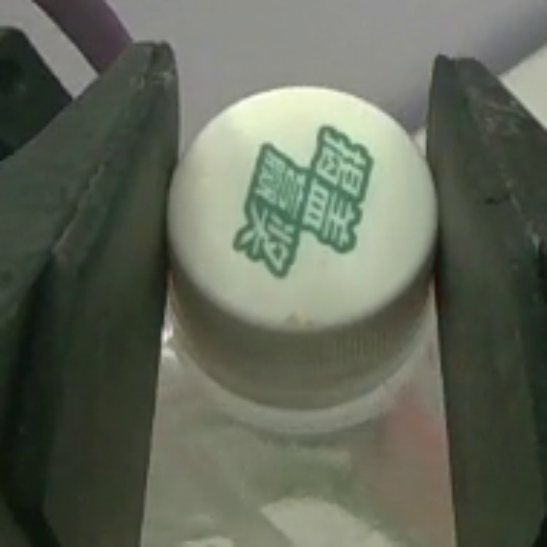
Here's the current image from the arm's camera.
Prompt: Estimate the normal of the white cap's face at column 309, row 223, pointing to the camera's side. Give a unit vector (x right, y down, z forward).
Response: [0.00, -0.29, -0.96]

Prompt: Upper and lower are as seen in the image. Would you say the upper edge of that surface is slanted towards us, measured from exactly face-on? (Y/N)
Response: N

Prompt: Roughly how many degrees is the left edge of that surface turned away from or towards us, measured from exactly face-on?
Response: 2 degrees towards us

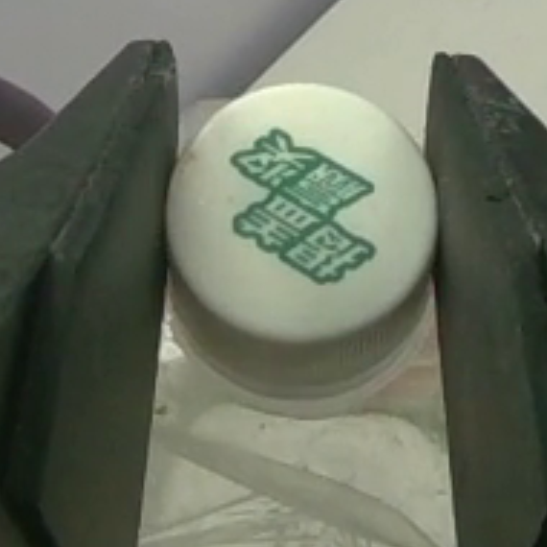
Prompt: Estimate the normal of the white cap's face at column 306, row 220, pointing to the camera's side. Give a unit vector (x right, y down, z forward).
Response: [-0.05, -0.39, -0.92]

